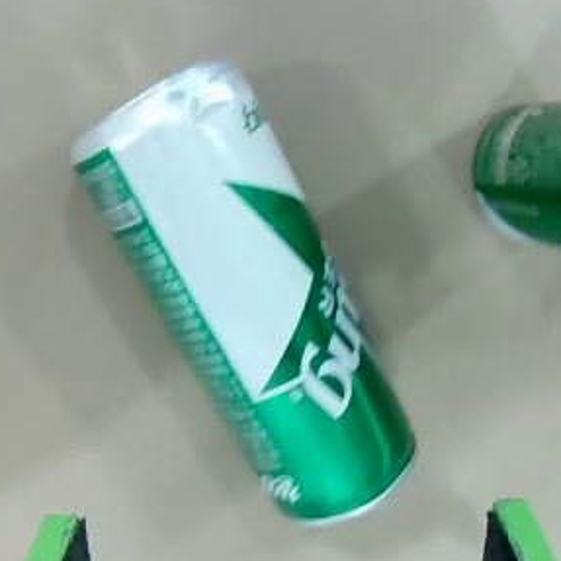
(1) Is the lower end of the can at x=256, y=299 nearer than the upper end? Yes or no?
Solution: no
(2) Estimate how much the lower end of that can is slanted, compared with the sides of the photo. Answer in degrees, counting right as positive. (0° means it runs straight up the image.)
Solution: 26
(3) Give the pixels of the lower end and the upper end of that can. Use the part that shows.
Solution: x=359, y=513 and x=154, y=85
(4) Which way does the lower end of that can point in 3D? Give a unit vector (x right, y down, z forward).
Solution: (0.41, 0.88, 0.26)
